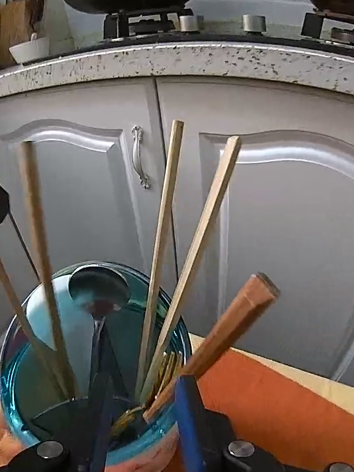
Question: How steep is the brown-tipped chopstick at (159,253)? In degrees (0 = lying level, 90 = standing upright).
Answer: 66°

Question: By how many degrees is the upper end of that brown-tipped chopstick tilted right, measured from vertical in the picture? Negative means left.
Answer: 9

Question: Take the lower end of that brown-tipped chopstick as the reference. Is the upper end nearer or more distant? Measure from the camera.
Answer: Nearer

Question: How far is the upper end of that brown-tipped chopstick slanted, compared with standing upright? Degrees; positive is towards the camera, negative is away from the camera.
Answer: -17

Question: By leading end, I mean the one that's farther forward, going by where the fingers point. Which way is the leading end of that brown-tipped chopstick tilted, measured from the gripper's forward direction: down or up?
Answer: Down

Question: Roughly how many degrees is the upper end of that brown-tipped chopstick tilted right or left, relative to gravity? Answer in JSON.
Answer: {"direction": "right", "degrees": 17}

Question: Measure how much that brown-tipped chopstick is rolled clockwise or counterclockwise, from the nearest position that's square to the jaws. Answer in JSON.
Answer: {"direction": "clockwise", "degrees": 7}

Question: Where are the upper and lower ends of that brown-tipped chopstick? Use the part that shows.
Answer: (178,119) and (138,388)

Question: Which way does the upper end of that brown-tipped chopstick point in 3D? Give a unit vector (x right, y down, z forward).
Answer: x=0.16, y=-0.94, z=-0.29

